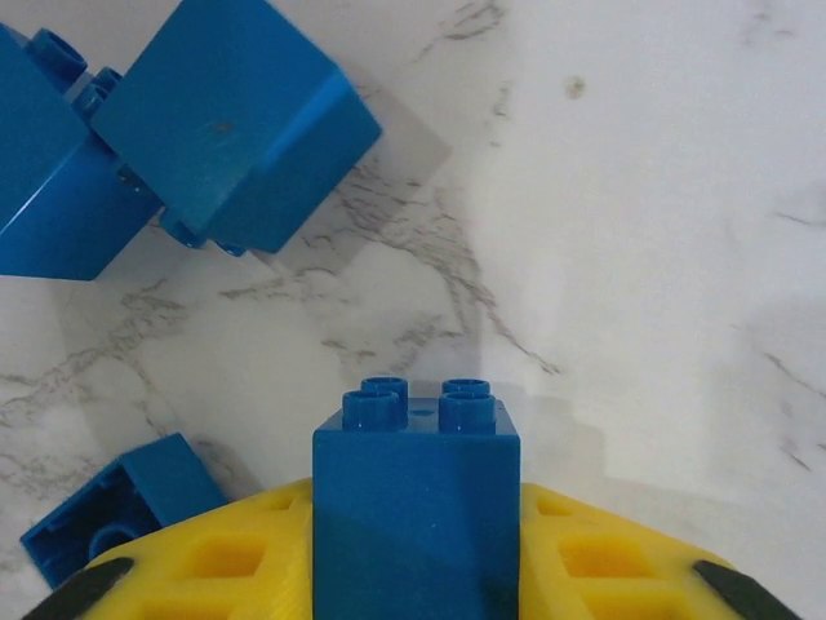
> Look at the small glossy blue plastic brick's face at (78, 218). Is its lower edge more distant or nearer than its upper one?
More distant.
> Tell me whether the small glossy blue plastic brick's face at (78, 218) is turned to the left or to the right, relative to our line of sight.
Right.
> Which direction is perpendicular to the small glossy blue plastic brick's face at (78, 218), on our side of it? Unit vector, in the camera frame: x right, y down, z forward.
[0.65, 0.75, -0.11]
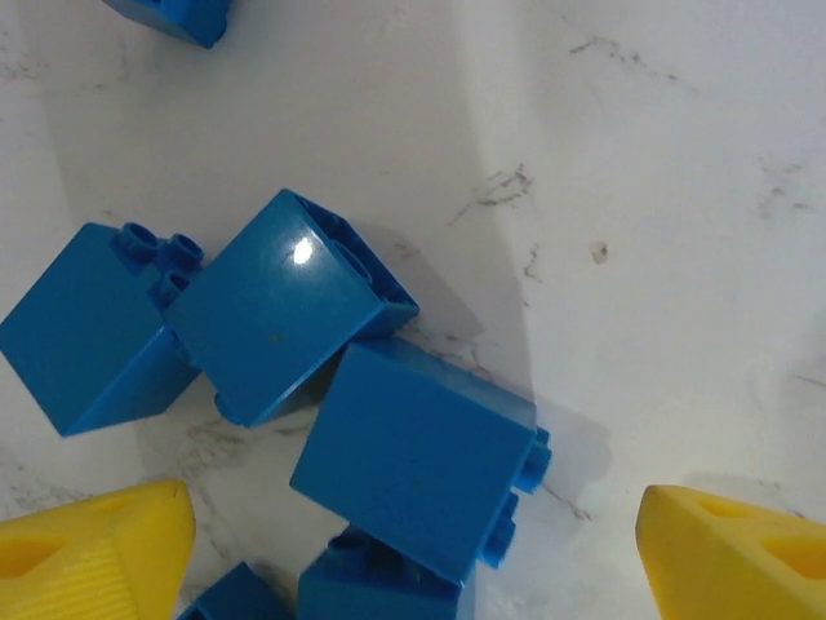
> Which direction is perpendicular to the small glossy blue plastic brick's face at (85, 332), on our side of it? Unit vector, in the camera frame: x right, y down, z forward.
[-0.25, -0.02, -0.97]
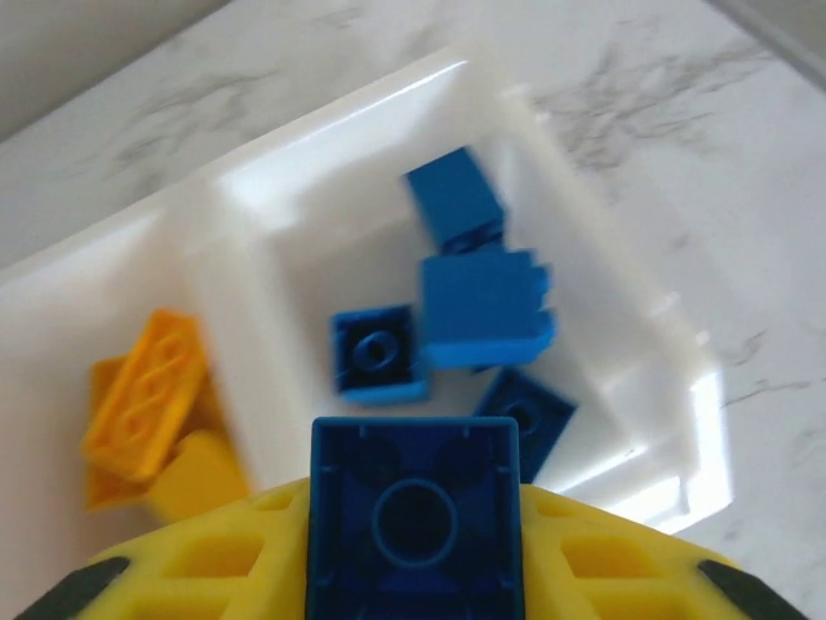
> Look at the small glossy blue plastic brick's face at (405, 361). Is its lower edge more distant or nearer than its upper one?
Nearer.
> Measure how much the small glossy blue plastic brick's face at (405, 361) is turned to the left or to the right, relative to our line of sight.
10 degrees left.
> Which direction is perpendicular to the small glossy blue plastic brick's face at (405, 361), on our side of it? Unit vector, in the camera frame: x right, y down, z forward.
[-0.16, -0.35, -0.92]
